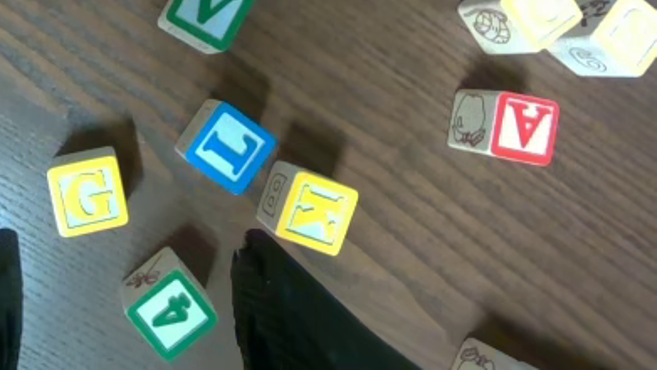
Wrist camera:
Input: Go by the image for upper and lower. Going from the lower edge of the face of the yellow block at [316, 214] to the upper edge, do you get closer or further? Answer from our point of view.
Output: Closer
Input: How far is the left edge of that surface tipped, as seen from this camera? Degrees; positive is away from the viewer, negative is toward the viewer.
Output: -22
